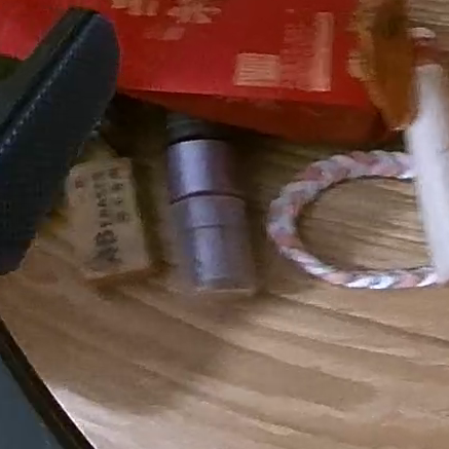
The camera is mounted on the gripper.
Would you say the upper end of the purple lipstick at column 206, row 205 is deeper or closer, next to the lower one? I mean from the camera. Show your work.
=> Ends: upper column 191, row 111; lower column 224, row 298
Axis, lower to upper (right, down, forward): x=-0.15, y=-0.98, z=0.12
Result: deeper
